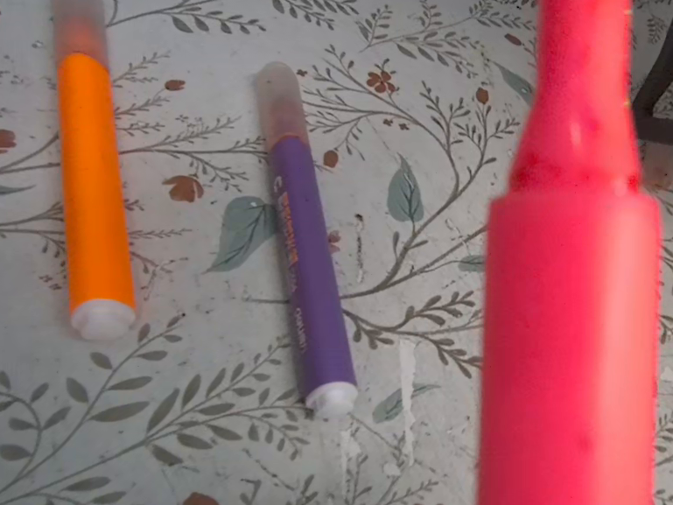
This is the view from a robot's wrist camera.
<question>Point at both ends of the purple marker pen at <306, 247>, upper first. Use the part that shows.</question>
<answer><273, 62> and <335, 418></answer>
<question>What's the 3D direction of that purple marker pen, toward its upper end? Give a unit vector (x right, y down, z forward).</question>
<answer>[-0.15, -0.81, 0.56]</answer>
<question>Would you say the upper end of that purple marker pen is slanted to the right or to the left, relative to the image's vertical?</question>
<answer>Left.</answer>
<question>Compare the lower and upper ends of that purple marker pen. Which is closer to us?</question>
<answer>Lower.</answer>
